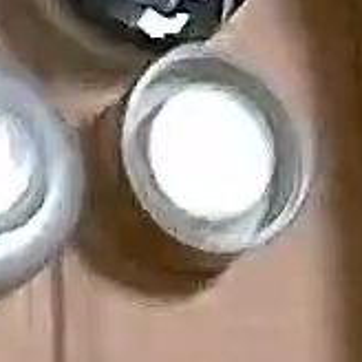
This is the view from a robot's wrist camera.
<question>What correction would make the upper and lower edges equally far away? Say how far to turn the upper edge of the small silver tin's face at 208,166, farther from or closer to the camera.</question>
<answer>turn it 19° closer to the camera</answer>
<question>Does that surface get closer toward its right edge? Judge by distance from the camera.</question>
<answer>no</answer>
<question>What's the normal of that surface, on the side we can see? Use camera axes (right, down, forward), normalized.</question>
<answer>[0.44, -0.28, -0.85]</answer>
